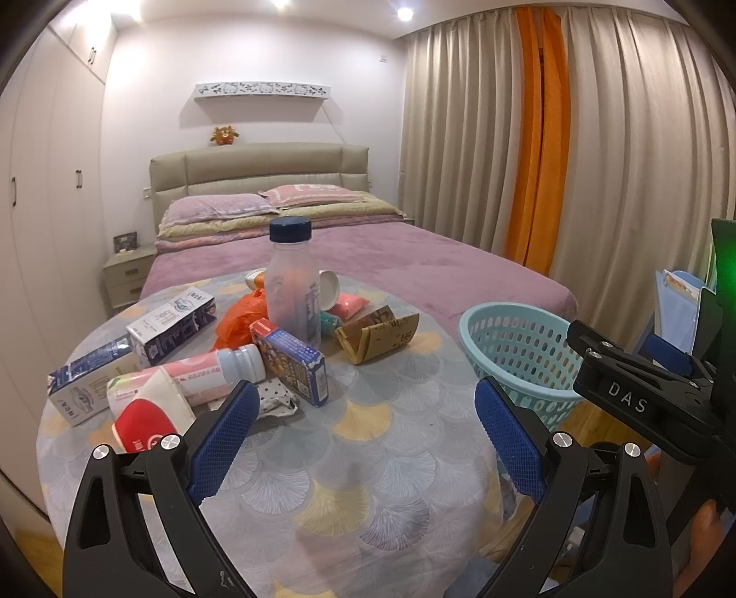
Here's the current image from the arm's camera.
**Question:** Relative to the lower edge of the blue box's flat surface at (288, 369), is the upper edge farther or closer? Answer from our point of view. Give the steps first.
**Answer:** Normal (right, down, forward): [-0.57, 0.42, -0.71]
Result: closer

